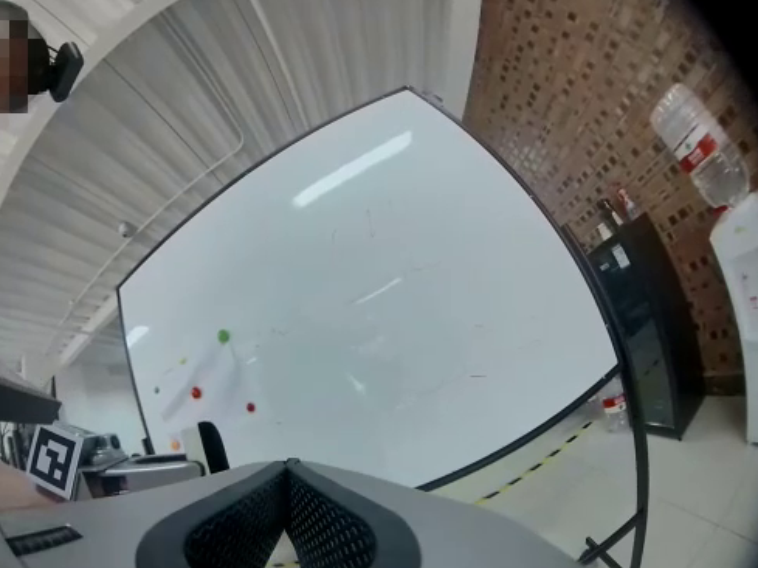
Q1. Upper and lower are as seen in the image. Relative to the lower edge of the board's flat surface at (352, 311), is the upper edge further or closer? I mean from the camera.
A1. further

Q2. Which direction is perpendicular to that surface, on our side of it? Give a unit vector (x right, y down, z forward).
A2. [-0.01, -0.33, -0.94]

